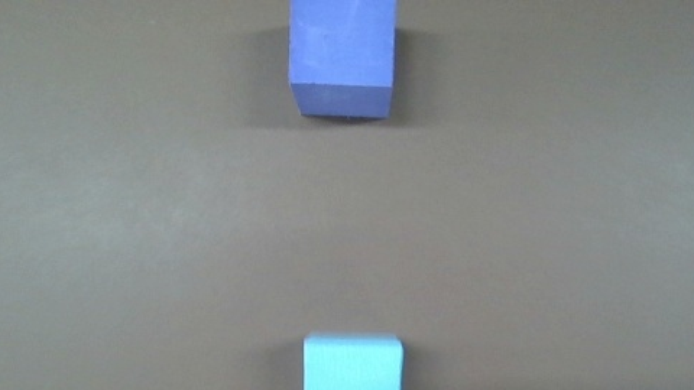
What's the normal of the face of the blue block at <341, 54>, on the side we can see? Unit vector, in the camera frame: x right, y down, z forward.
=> (-0.01, -0.12, -0.99)
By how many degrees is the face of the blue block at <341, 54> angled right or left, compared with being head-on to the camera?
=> left by 1°
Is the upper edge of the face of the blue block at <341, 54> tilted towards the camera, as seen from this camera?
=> nope
